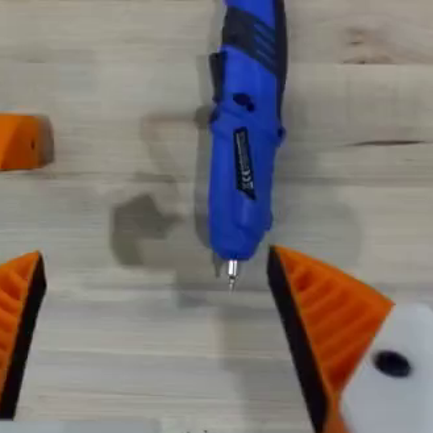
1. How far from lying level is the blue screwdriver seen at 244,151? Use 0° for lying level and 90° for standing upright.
3°.
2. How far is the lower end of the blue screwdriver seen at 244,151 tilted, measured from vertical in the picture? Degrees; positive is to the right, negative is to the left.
-5
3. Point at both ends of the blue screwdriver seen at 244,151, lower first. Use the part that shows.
231,288 and 258,0
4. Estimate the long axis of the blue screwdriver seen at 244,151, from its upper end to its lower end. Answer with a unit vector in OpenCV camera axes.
x=-0.09, y=0.99, z=0.07
